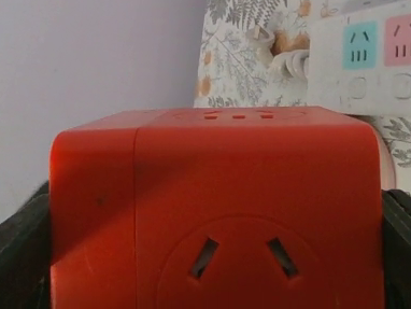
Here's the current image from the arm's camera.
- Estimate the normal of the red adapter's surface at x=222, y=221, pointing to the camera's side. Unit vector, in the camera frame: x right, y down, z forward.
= (-0.02, 0.12, -0.99)
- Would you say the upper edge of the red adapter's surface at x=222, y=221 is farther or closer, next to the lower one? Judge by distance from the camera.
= closer
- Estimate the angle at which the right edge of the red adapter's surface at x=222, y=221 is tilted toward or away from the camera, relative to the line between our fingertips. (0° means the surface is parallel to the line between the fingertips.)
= 2 degrees away from the camera
